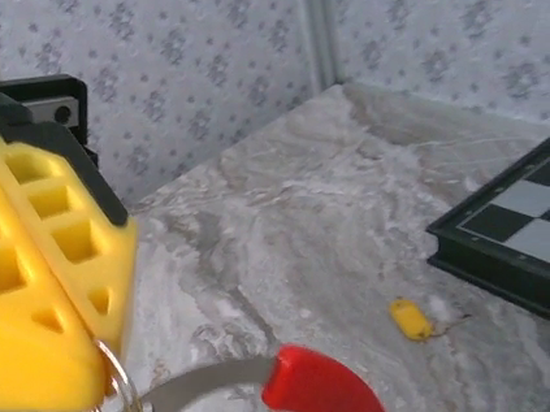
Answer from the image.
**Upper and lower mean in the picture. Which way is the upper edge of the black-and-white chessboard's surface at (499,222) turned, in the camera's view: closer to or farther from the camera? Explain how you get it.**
Normal (right, down, forward): x=-0.21, y=-0.79, z=-0.57
Result: Farther from the camera.

